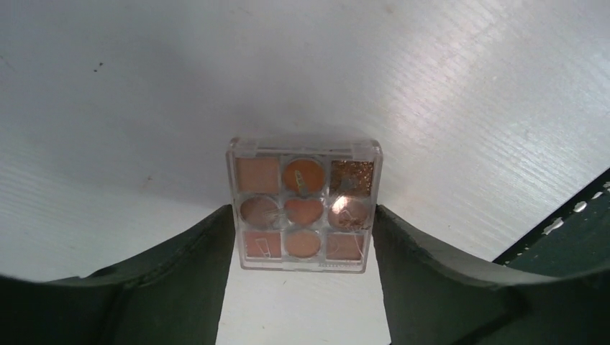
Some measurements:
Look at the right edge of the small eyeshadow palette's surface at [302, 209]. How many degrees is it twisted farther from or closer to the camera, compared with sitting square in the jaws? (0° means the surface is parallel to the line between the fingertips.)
3° closer

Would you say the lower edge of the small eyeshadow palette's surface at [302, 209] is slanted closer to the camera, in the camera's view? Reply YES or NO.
NO

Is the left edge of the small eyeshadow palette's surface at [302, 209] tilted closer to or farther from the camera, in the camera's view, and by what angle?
4° farther

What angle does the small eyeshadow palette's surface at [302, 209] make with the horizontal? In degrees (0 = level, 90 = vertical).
4°

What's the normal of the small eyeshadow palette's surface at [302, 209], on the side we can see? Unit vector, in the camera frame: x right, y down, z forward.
(-0.06, 0.45, -0.89)

